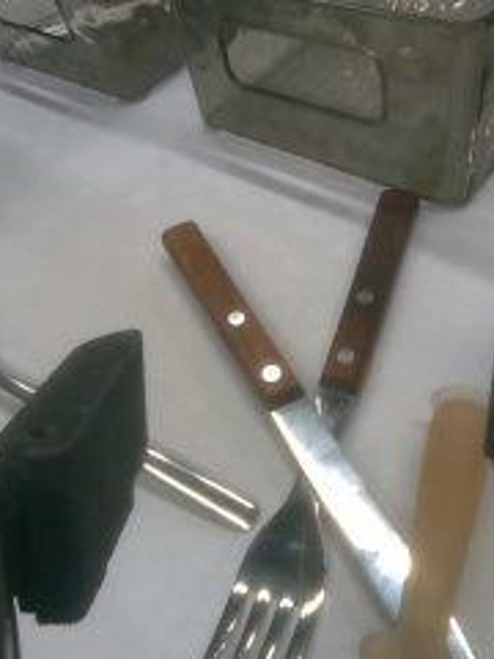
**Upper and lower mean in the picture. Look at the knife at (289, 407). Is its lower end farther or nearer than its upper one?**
nearer

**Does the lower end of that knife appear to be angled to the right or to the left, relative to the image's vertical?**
right

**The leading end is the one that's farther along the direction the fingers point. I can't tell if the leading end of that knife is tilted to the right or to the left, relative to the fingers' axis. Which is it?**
left

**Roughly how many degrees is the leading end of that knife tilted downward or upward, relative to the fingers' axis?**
up by 33 degrees

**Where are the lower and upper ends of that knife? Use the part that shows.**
(413, 606) and (175, 225)

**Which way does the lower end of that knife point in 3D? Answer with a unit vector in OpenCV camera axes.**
[0.44, 0.69, -0.58]

